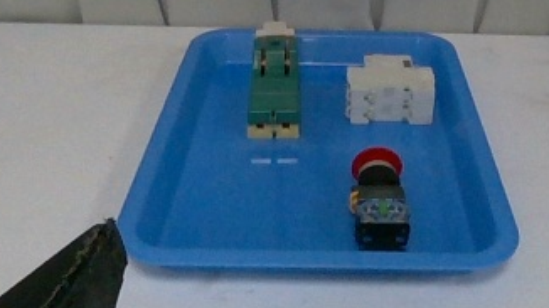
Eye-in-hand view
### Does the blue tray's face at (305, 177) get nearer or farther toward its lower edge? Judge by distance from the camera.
nearer

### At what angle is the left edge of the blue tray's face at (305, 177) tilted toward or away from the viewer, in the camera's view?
0°

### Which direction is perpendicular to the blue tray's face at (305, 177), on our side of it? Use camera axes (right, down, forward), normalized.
x=-0.03, y=-0.80, z=-0.60

